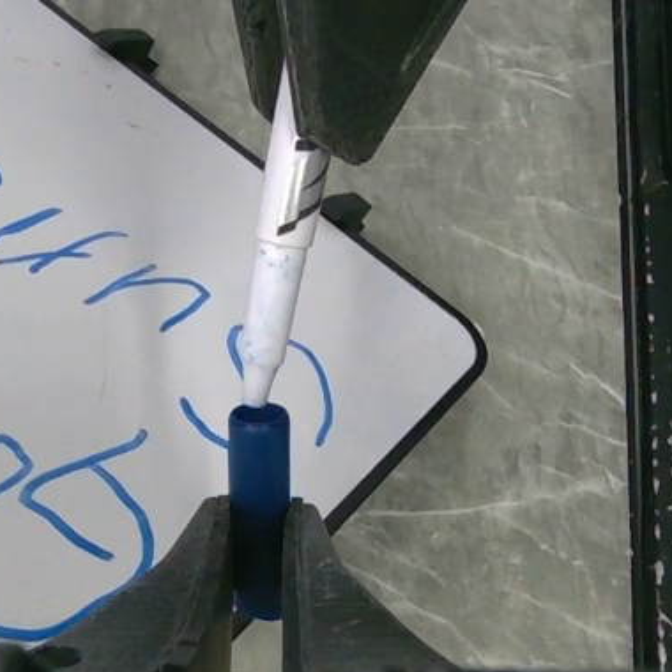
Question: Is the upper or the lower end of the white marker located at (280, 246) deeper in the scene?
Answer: the lower end

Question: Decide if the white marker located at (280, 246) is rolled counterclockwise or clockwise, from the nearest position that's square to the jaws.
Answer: clockwise

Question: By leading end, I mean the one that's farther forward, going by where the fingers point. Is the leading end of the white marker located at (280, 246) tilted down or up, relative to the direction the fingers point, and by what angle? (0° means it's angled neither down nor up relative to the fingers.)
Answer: up by 65°

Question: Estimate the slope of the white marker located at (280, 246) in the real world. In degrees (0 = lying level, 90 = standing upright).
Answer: 38°

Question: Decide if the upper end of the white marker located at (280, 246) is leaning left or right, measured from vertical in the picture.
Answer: right

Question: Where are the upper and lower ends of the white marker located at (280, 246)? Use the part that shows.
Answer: (307, 71) and (255, 406)

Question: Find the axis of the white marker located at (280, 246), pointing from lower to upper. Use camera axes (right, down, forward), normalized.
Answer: x=0.18, y=-0.93, z=-0.31

